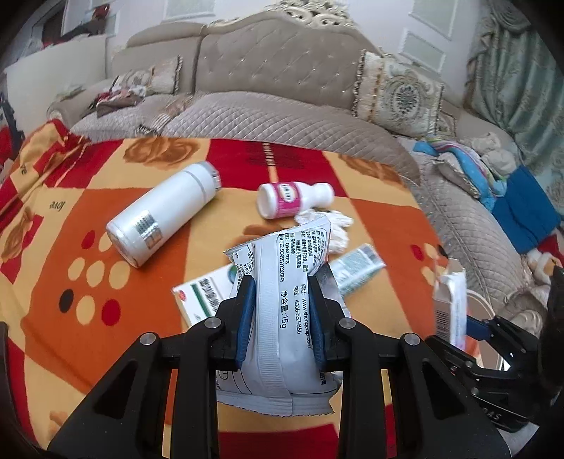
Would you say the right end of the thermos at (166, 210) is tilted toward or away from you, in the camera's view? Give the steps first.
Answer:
Ends: right (217, 170); left (119, 253)
Axis, left to right (right, down, forward): (0.41, -0.61, 0.67)
Result: Away from me.
